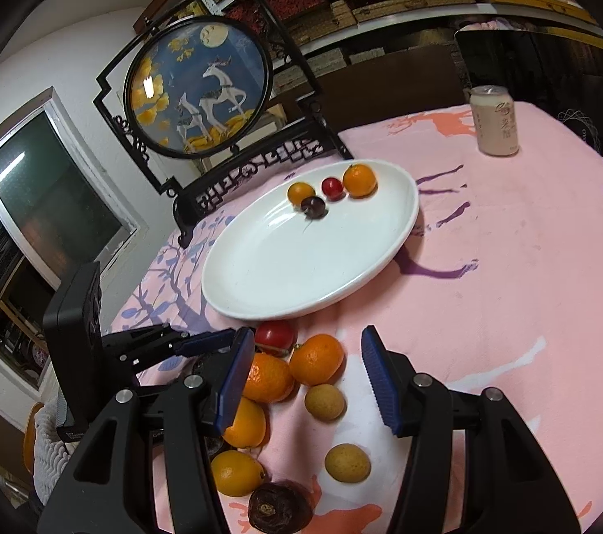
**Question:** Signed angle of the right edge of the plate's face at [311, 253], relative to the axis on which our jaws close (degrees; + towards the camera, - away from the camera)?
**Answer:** 25

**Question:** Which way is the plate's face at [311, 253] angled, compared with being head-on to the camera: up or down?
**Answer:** up

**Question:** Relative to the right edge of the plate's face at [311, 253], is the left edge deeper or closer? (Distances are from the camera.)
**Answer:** deeper

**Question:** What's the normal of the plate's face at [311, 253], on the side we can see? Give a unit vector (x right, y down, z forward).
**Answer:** x=-0.44, y=-0.66, z=-0.61

